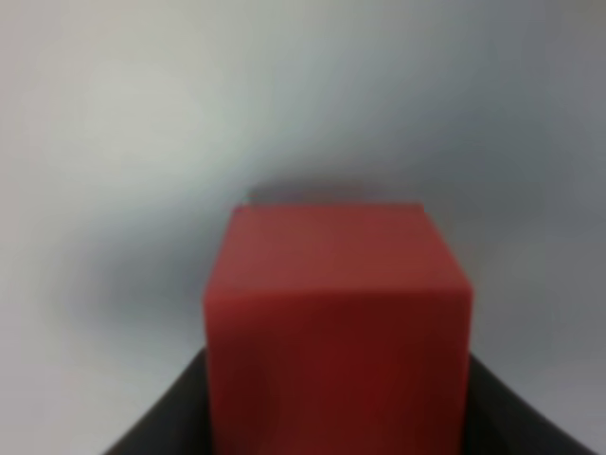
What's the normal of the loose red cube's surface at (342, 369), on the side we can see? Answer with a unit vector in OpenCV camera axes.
[0.04, 0.31, -0.95]
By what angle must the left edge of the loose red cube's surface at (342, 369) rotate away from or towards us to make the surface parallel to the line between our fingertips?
turn it 1° away from us
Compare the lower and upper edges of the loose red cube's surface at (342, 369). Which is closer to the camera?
the upper edge
